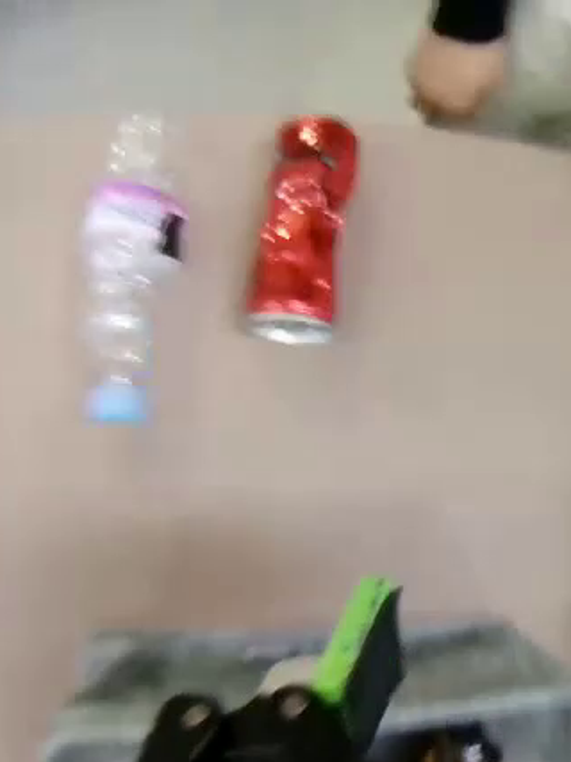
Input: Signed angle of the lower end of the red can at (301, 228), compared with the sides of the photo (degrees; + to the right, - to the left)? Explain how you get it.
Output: Ends: lower (286, 342); upper (322, 115)
Result: -9
